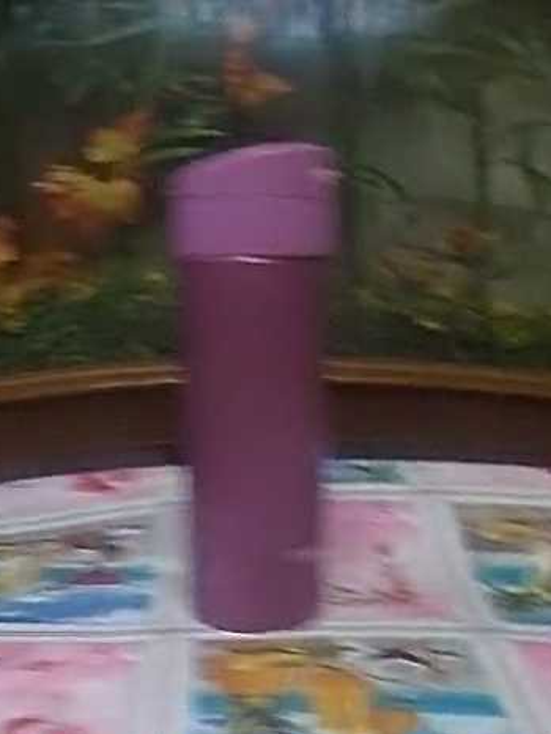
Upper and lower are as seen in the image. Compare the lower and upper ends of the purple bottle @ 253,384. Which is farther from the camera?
Lower

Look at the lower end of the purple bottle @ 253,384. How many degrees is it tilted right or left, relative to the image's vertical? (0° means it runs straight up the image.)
2° right

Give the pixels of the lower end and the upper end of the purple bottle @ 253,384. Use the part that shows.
260,630 and 243,144

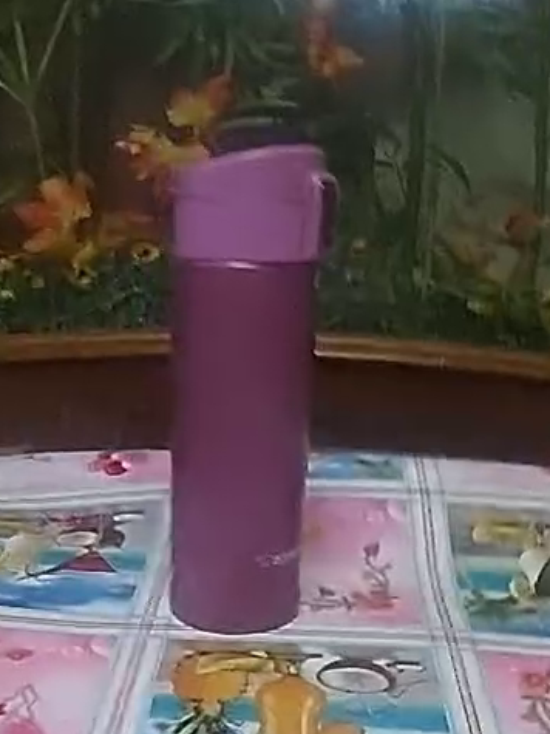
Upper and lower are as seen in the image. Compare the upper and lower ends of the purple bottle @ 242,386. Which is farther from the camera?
Lower

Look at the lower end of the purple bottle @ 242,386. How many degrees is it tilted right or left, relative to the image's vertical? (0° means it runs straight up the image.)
2° left

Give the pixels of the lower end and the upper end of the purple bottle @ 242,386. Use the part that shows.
235,633 and 251,143

